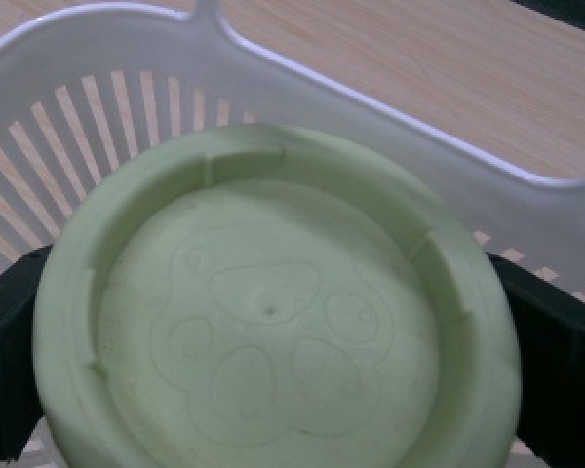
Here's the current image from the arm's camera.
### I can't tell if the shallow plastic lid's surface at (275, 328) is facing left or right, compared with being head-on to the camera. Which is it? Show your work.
Normal (right, down, forward): [0.17, -0.45, -0.88]
Result: right

